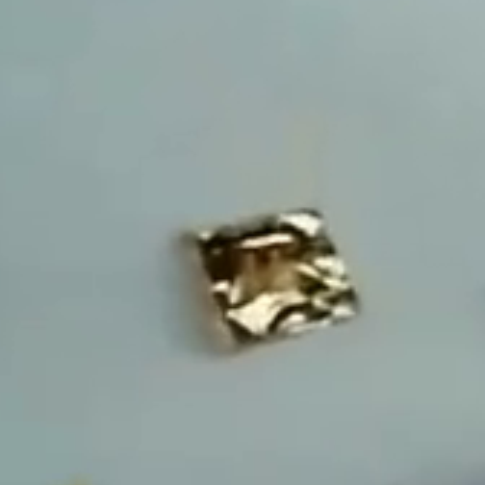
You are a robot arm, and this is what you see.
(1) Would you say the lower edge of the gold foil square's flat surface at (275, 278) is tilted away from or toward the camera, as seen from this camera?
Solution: toward
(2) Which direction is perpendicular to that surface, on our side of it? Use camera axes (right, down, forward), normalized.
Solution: x=-0.02, y=-0.66, z=-0.75
